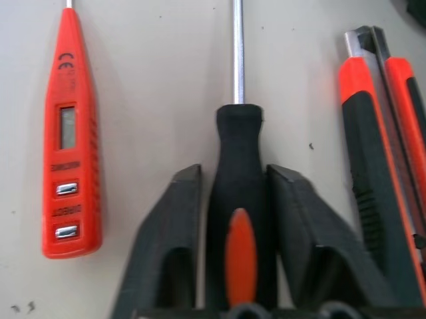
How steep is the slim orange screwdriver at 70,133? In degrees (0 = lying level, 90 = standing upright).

5°

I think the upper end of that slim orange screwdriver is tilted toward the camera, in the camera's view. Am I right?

No

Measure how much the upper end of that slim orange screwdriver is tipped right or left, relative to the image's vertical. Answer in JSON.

{"direction": "none", "degrees": 0}

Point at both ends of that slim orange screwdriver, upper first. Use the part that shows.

71,0 and 69,257

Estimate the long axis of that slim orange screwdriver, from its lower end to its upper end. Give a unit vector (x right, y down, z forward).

[-0.18, -0.93, 0.34]

